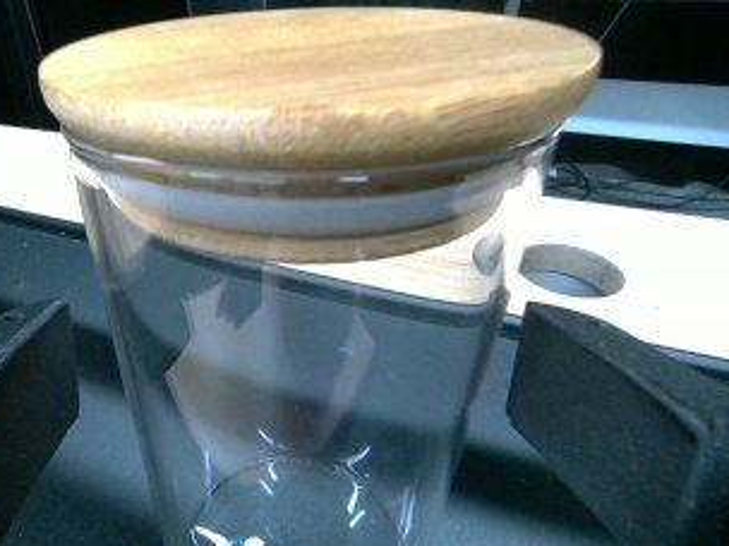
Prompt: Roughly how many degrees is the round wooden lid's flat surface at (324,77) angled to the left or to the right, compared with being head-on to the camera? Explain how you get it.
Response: Normal (right, down, forward): [0.07, -0.83, -0.56]
Result: to the right by 1 deg

